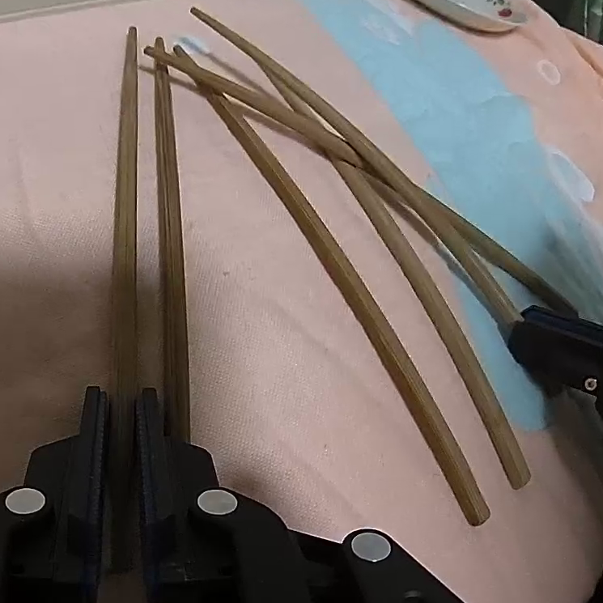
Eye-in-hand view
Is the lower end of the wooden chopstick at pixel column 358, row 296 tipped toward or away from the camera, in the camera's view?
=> toward
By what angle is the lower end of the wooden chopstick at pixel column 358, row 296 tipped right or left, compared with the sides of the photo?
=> 32° right
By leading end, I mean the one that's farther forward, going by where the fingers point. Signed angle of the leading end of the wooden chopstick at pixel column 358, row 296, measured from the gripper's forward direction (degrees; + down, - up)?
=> -41
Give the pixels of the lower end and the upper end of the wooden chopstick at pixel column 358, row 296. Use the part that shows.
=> column 479, row 525 and column 204, row 84
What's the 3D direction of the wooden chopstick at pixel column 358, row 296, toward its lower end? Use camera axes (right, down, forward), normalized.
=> x=0.49, y=0.81, z=-0.32
